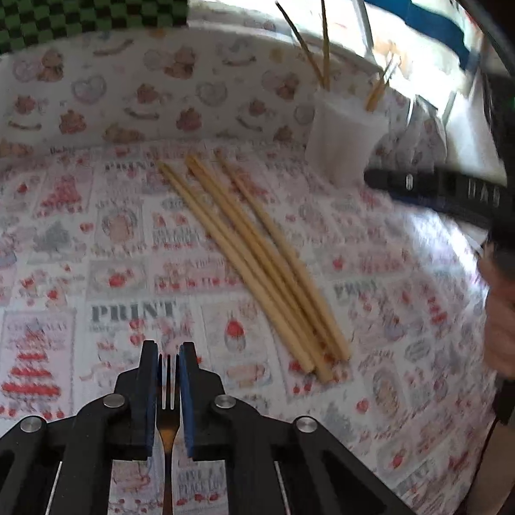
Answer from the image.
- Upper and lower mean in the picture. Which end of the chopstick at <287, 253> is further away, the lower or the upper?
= Upper
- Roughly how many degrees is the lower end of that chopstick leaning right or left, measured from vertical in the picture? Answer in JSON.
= {"direction": "right", "degrees": 32}
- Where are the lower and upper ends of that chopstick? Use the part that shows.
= <345, 361> and <215, 153>
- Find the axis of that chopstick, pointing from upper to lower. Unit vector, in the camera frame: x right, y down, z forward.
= (0.43, 0.76, -0.49)
